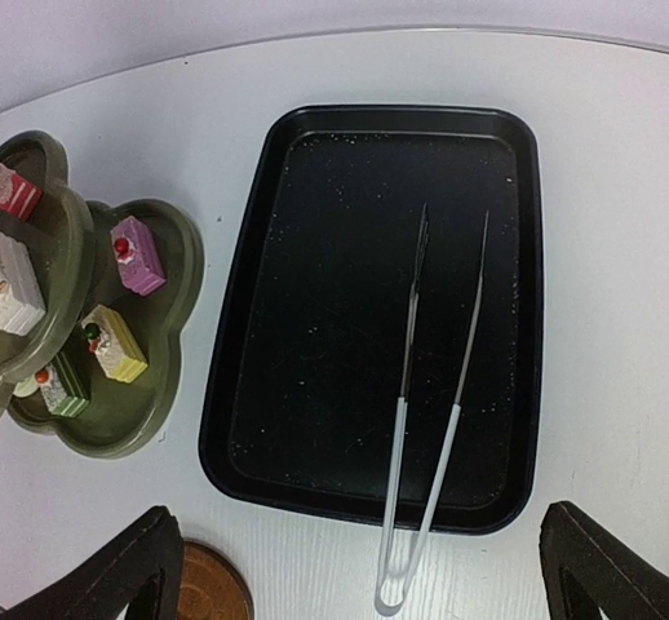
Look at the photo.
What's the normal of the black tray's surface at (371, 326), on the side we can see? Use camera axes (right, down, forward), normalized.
(-0.20, -0.29, -0.93)

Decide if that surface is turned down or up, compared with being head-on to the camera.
up

